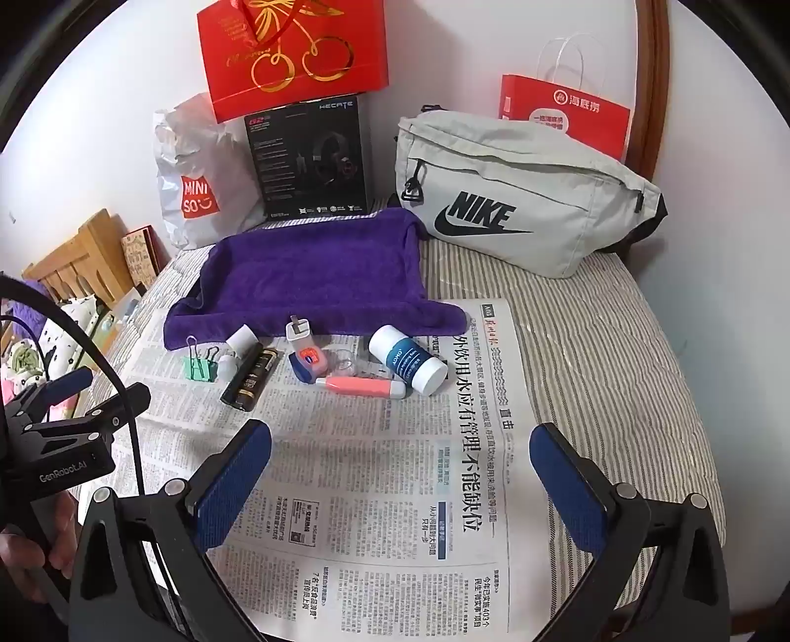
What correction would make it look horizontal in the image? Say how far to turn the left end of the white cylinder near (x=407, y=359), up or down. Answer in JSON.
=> {"turn": "down", "degrees": 40}
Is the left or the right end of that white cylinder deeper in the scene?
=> The left end.
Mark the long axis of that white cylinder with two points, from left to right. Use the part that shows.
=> (x=375, y=332) and (x=439, y=386)
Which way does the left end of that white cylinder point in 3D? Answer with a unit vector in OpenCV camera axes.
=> [-0.68, -0.52, 0.52]
